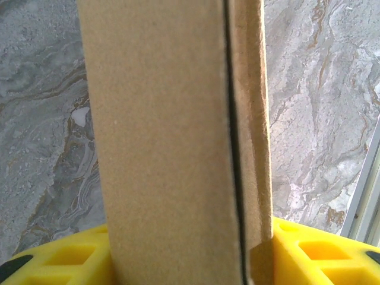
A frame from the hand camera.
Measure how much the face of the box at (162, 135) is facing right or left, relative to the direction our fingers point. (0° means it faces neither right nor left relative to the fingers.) Left by 12 deg
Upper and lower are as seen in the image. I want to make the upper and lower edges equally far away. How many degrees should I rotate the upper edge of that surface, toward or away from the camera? Turn it away from the camera by 6 deg
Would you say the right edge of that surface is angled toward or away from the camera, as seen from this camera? Toward the camera
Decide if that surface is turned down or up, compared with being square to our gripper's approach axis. Up
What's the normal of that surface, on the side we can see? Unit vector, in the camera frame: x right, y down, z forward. x=-0.22, y=0.14, z=-0.97
